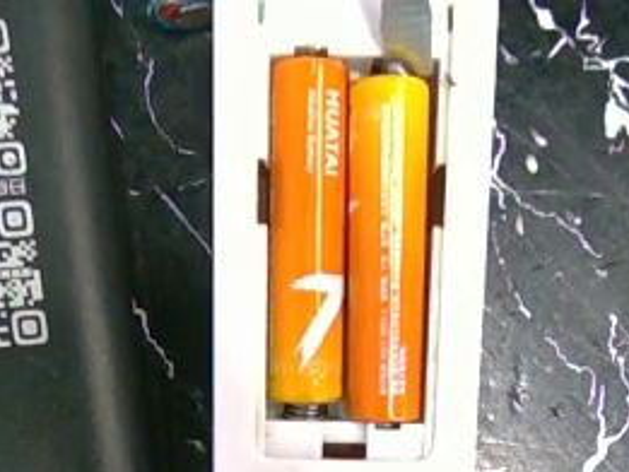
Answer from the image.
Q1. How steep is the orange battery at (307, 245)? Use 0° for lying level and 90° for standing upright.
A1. 1 degree

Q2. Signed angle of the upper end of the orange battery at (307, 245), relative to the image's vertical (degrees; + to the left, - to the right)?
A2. 0

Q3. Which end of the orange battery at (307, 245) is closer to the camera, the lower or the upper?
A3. lower

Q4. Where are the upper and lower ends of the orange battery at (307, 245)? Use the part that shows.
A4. (306, 56) and (307, 415)

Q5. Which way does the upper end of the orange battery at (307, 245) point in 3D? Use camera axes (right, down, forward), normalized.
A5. (0.00, -0.99, 0.17)

